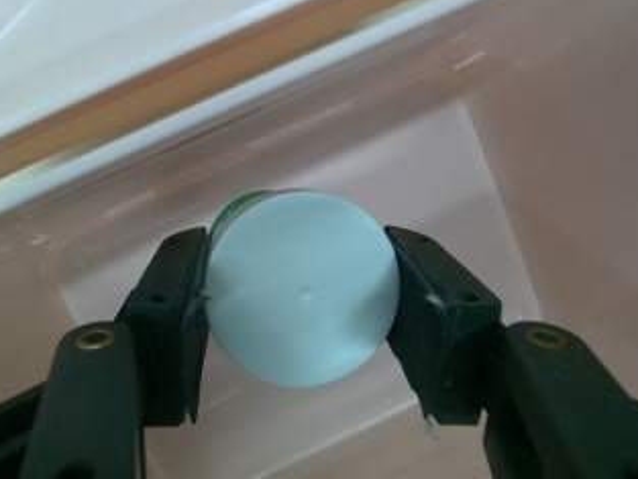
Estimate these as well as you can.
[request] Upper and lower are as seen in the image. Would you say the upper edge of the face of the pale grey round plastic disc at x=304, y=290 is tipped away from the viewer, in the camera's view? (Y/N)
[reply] N
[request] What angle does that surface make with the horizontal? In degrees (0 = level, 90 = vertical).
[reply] 4 deg
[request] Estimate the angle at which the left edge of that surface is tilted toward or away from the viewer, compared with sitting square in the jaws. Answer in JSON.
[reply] {"direction": "toward", "degrees": 3}
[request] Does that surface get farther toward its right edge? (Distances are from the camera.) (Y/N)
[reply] Y
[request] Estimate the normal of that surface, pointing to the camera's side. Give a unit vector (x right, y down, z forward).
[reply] (0.20, 0.09, -0.98)
